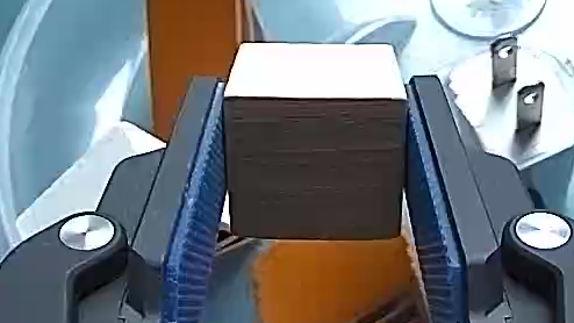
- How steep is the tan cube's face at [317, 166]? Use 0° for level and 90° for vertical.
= 58 degrees
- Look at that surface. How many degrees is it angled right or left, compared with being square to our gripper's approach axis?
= 1 degree right
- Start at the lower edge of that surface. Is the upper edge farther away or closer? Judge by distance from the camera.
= closer
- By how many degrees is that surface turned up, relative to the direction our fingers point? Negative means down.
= 6
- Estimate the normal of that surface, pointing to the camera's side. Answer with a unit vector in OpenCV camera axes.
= [-0.03, 0.49, -0.87]
